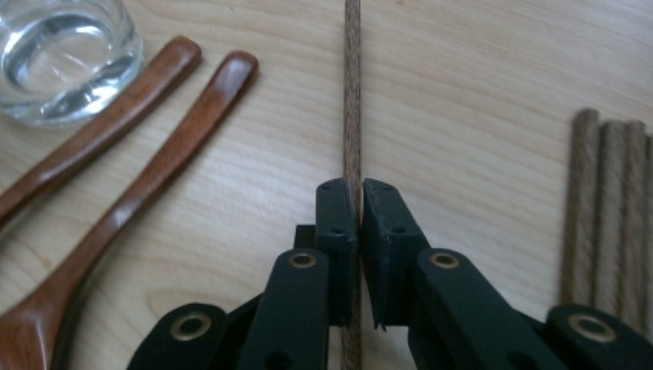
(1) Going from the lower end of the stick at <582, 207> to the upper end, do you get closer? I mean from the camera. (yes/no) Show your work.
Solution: Ends: upper <588, 110>; lower <575, 305>
Axis, lower to upper (right, down, forward): (0.32, -0.89, 0.34)
Result: No
